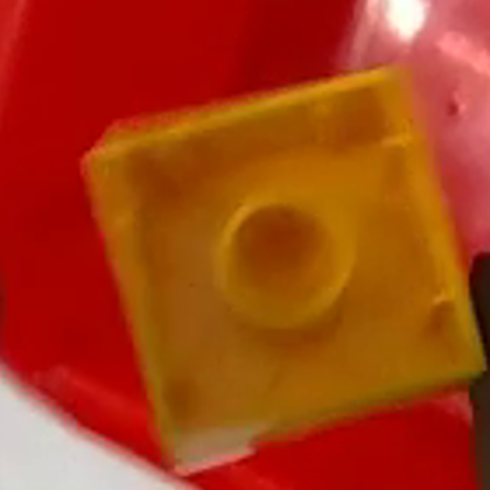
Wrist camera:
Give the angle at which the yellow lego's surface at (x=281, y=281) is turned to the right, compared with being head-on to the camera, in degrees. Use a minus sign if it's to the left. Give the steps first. Normal (right, down, forward): [-0.12, 0.02, -0.99]
Result: -5
